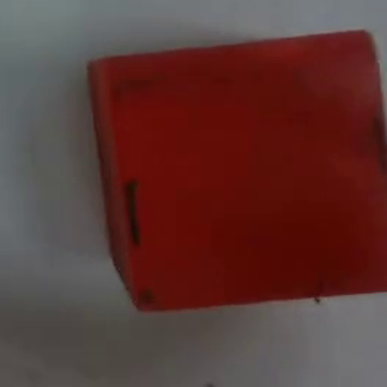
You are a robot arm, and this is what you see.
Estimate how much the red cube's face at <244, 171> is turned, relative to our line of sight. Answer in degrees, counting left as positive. -12
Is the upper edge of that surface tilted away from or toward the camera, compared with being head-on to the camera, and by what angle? 4° toward
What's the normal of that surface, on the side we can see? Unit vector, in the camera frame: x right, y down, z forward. x=0.16, y=0.10, z=-0.98
